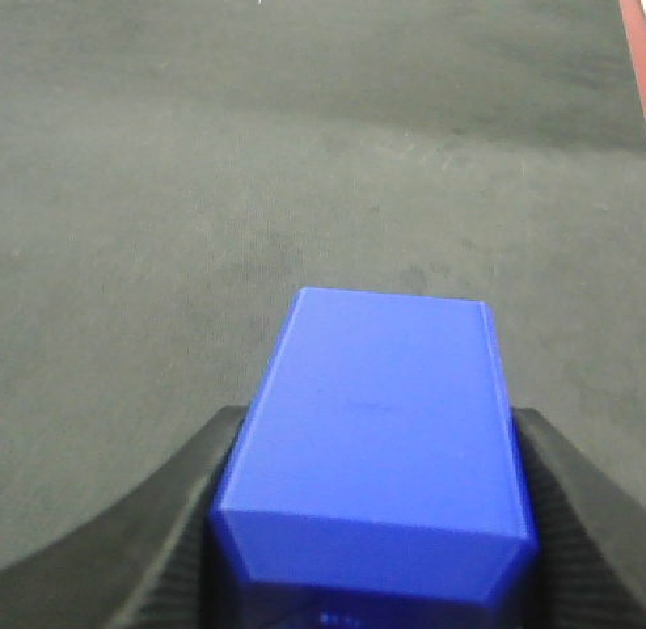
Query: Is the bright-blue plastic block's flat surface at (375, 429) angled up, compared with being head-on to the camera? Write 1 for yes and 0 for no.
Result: 1
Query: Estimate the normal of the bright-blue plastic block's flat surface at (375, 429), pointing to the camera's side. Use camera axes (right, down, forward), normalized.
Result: x=0.01, y=-0.89, z=-0.46
